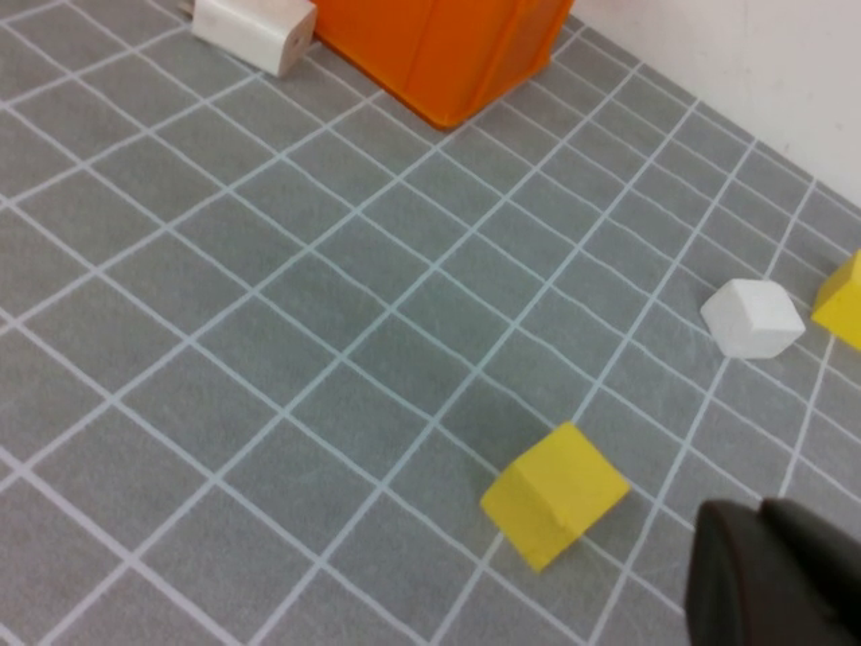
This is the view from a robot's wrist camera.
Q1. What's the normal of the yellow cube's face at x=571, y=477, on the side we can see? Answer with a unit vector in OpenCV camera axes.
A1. x=0.31, y=-0.59, z=-0.74

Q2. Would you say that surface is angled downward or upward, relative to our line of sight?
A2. Upward.

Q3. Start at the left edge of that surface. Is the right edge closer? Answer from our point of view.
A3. No.

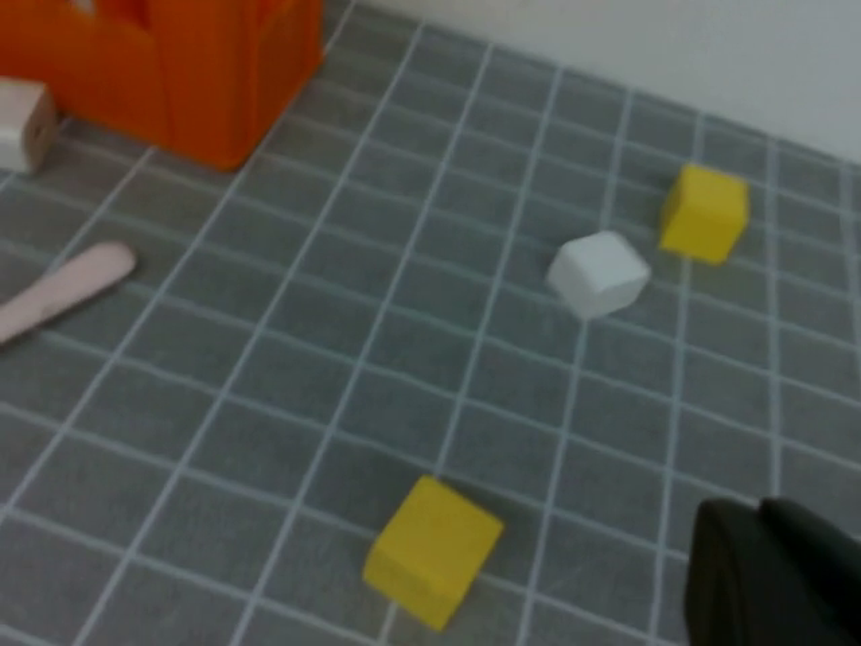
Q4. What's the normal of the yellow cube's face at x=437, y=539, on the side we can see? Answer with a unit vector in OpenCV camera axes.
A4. x=0.18, y=-0.61, z=-0.77

